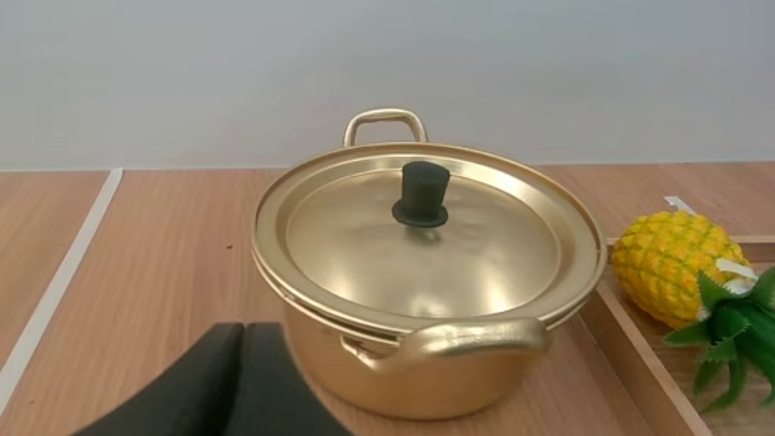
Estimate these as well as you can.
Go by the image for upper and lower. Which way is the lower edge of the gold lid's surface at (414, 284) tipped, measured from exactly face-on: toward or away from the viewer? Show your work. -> Normal (right, down, forward): [0.04, -0.84, -0.54]
Result: Toward the viewer
